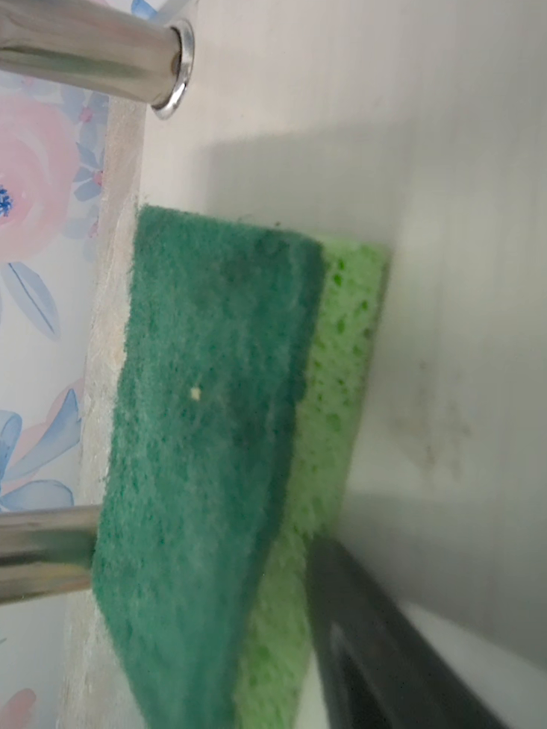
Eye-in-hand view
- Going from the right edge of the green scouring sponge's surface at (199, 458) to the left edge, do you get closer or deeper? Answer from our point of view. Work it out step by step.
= Normal (right, down, forward): [-0.76, 0.01, -0.64]
Result: Deeper
